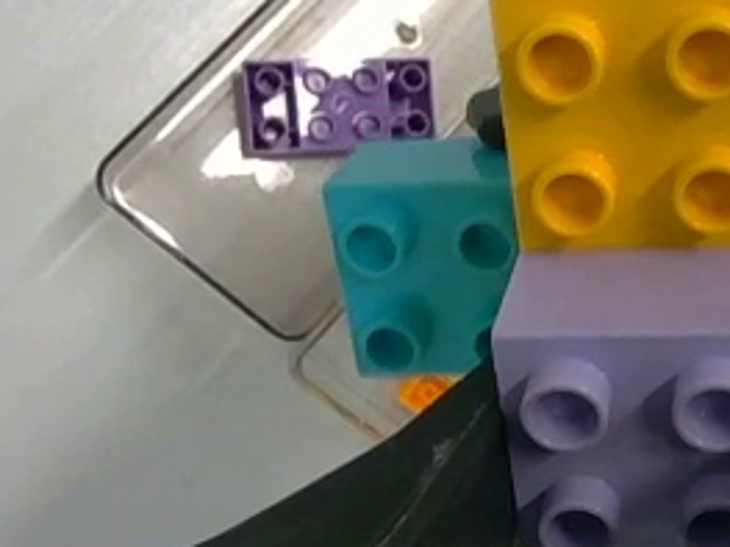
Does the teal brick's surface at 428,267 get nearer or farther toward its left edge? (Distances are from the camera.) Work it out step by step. Normal (right, down, forward): x=-0.28, y=0.38, z=-0.88
Result: Farther
